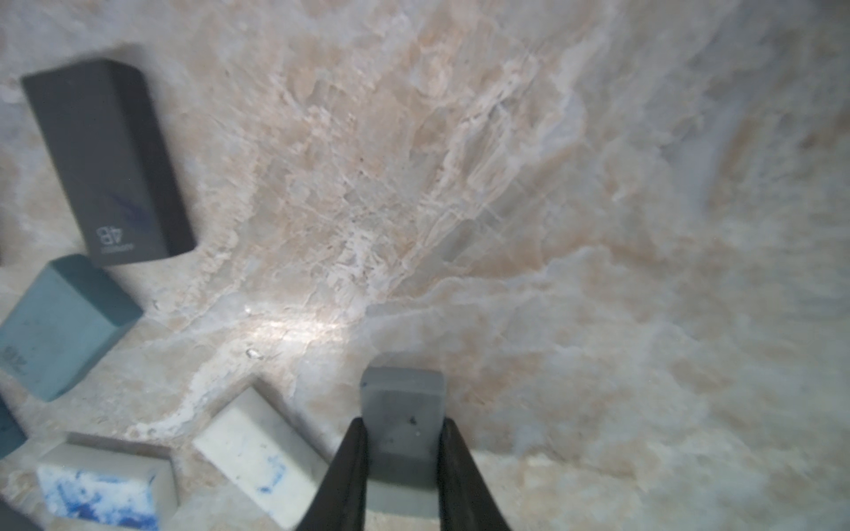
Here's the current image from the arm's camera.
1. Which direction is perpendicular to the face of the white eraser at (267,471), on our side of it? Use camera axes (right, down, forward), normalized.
(0.00, 0.27, -0.96)
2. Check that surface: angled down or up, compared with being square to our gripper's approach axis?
up
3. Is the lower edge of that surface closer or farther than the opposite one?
farther
